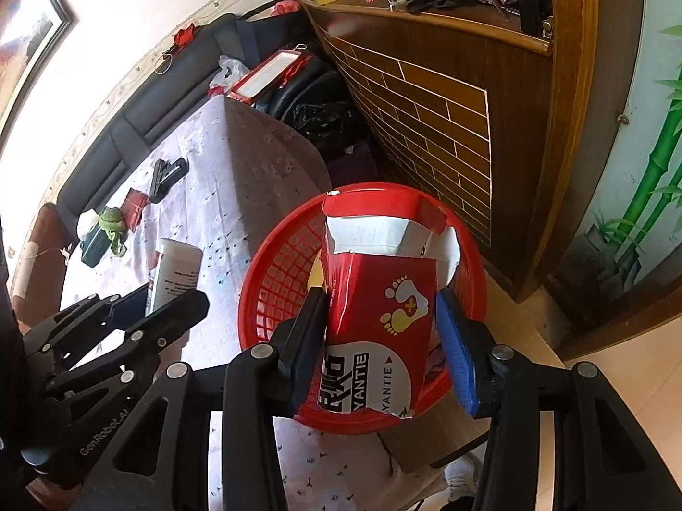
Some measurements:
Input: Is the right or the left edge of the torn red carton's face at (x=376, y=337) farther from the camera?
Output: right
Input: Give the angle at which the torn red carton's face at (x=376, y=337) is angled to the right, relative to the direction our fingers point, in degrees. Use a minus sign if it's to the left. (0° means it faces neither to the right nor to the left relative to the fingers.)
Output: 25
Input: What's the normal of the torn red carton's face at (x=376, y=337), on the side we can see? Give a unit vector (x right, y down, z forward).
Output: x=0.27, y=0.02, z=-0.96
